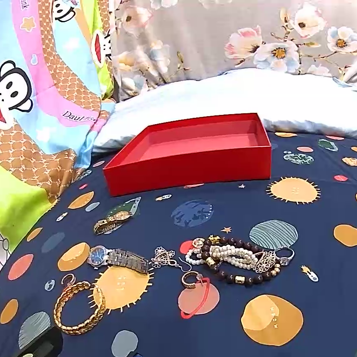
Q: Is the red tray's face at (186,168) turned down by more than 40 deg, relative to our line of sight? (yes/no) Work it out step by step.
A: Normal (right, down, forward): x=-0.15, y=0.45, z=-0.88
Result: no
